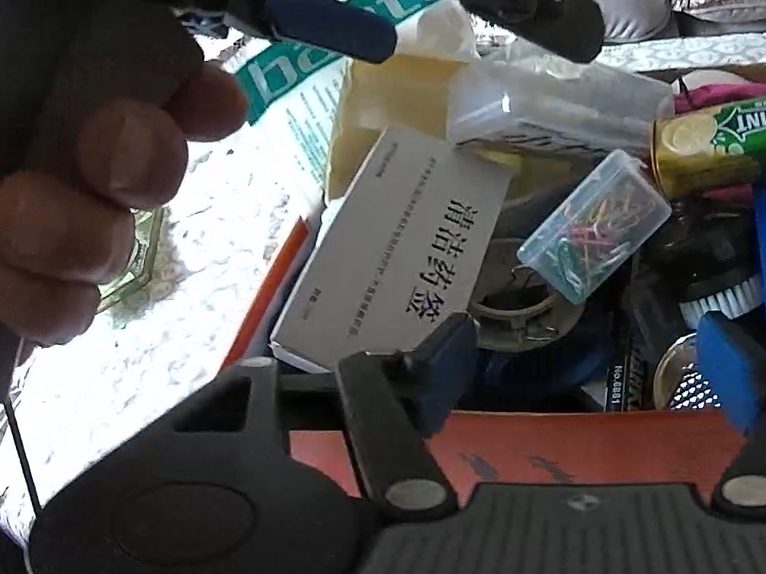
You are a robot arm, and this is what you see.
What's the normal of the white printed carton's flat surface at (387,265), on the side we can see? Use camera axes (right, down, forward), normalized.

[0.06, -0.41, -0.91]

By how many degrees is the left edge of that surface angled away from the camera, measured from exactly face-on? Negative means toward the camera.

-5

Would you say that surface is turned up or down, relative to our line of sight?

up

